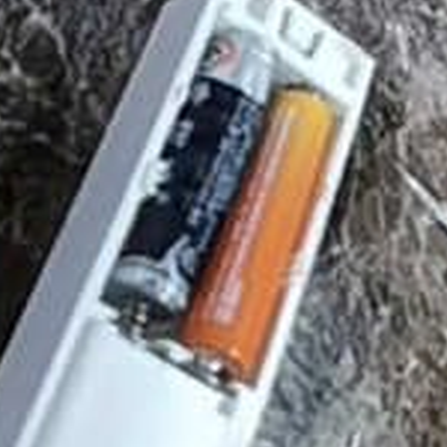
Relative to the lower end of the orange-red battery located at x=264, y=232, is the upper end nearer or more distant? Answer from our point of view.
more distant
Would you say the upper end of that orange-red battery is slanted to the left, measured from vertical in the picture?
no
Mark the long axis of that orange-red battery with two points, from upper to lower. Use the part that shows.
x=317, y=94 and x=210, y=370
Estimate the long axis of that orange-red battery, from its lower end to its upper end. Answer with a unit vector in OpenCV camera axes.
x=0.33, y=-0.80, z=0.50
